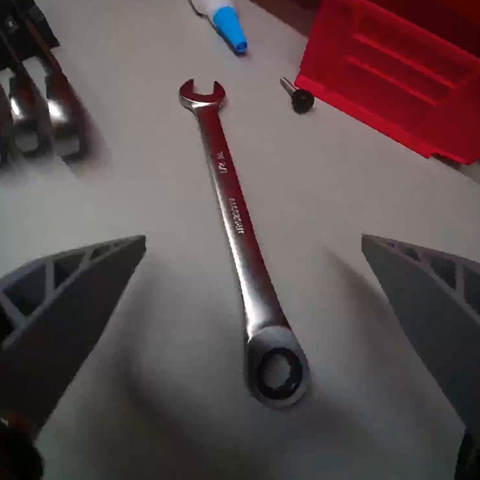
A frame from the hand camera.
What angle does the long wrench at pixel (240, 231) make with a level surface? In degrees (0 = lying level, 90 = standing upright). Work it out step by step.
Ends: lower (291, 405); upper (197, 77)
Axis, upper to lower (right, down, forward): x=0.26, y=0.92, z=-0.29
Up: x=0.11, y=-0.32, z=-0.94
Result: 0°

